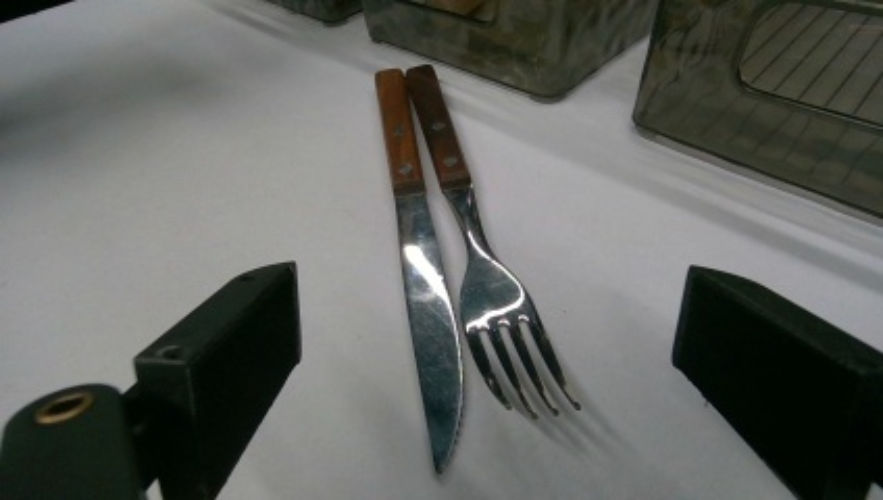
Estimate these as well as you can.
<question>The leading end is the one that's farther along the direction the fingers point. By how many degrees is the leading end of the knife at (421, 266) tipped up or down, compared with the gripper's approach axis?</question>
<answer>Up by 33°</answer>
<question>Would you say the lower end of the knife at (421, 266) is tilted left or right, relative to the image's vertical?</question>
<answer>Right</answer>
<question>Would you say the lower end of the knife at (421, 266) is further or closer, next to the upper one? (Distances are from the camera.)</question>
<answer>Closer</answer>
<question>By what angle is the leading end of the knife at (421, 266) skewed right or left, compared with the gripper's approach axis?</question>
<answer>Left by 11°</answer>
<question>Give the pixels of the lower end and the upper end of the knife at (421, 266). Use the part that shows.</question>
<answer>(454, 469) and (388, 69)</answer>
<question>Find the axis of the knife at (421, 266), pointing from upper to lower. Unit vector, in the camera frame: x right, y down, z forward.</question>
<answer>(0.16, 0.77, -0.62)</answer>
